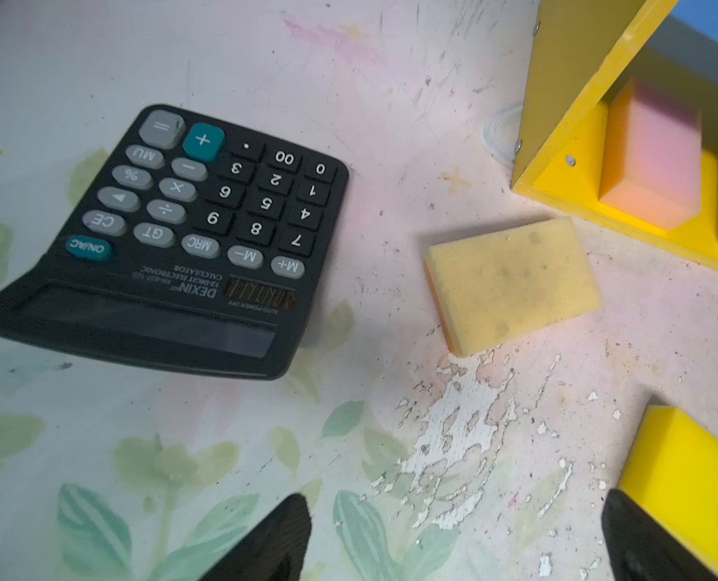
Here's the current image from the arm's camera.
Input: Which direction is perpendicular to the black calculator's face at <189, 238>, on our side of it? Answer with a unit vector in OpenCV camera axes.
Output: (0.04, -0.41, -0.91)
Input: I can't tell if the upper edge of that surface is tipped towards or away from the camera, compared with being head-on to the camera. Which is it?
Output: Away from the camera
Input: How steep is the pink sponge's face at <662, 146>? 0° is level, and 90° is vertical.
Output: 2°
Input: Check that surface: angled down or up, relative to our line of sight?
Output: Up
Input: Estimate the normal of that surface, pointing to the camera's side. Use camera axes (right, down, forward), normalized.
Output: (-0.04, -0.28, -0.96)
